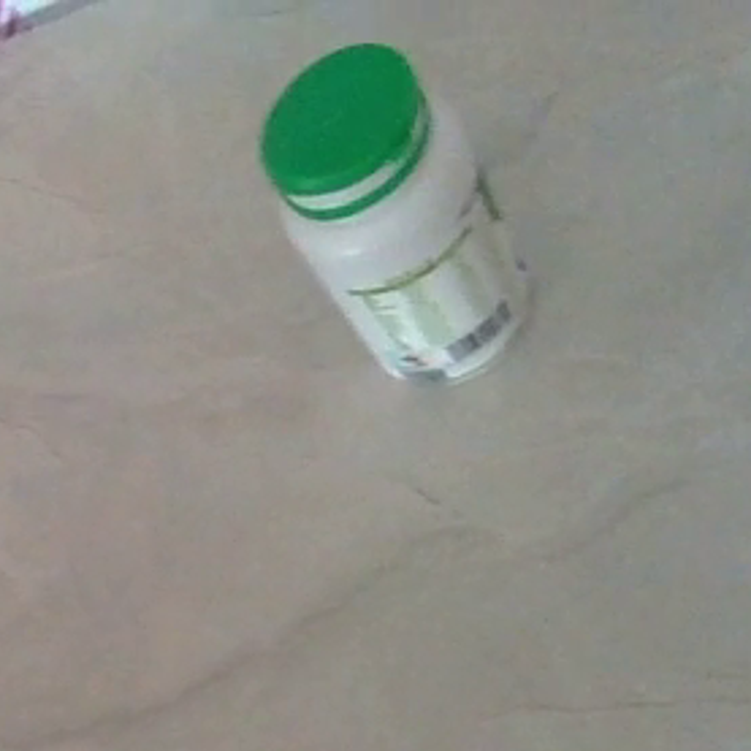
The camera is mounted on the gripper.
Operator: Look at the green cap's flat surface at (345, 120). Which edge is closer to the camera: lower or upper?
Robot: the lower edge
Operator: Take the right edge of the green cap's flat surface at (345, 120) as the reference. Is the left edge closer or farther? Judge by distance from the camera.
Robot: farther
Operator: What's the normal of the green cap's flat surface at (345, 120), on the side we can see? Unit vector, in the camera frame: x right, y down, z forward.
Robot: (-0.30, -0.39, -0.87)
